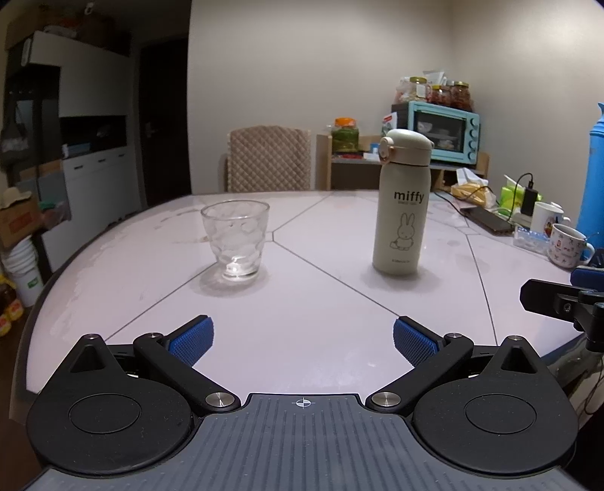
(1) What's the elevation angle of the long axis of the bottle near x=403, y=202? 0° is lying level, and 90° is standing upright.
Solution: 89 degrees.
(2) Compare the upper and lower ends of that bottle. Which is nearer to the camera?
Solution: The upper end.
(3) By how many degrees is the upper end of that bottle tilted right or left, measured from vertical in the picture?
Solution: Right by 6 degrees.
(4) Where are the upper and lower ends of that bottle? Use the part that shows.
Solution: x=408, y=130 and x=393, y=274
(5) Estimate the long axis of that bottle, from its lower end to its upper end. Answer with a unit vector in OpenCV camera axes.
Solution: [0.00, -0.92, -0.38]
